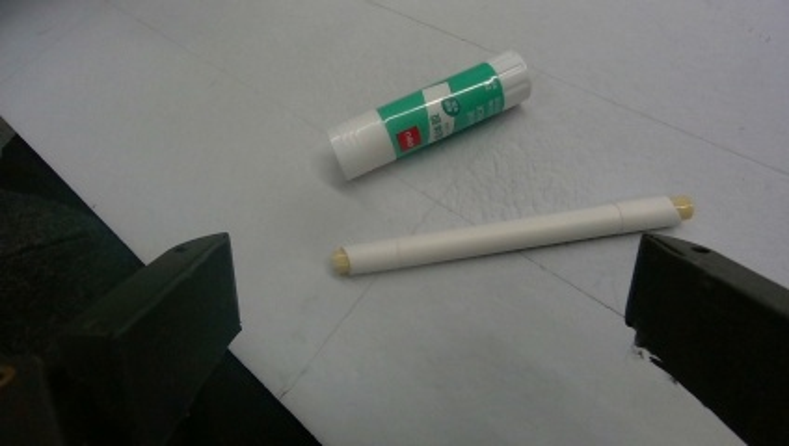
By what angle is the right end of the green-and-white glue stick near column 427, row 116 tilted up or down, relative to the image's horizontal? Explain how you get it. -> Ends: right column 529, row 72; left column 334, row 157
Result: up by 24°
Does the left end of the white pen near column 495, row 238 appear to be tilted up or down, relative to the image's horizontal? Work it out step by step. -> Ends: left column 331, row 263; right column 693, row 208
Result: down
